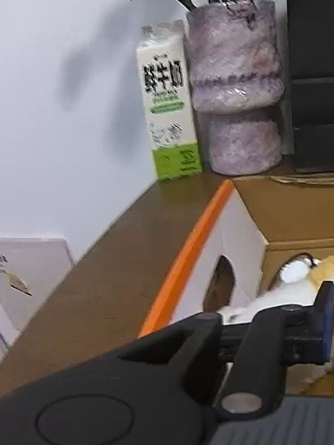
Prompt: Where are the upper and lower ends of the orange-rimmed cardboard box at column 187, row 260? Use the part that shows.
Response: column 230, row 181 and column 148, row 340

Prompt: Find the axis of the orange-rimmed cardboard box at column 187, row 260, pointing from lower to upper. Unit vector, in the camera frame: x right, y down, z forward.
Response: [0.35, -0.46, 0.82]

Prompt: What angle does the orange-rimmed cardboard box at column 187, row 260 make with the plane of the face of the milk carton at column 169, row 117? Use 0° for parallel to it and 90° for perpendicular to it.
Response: 77°

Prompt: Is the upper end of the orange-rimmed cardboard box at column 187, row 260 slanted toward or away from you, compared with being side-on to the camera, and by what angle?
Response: 56° away

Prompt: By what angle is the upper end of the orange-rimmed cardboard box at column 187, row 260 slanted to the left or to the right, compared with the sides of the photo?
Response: 27° right

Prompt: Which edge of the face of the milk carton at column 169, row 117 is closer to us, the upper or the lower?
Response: upper

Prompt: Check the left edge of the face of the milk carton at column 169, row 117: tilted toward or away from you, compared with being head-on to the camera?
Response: away

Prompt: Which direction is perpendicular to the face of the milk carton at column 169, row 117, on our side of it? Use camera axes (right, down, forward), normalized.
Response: [-0.15, 0.42, -0.89]

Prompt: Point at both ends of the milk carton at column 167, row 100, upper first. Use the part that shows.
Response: column 157, row 23 and column 181, row 177

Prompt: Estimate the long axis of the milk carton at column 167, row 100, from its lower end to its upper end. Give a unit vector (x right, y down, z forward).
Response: [-0.25, -0.89, -0.37]

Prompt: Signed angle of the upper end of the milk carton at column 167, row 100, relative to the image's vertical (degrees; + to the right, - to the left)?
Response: -9

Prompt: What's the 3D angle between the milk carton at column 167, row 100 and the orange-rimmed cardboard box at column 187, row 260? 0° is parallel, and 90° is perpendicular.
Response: 89°

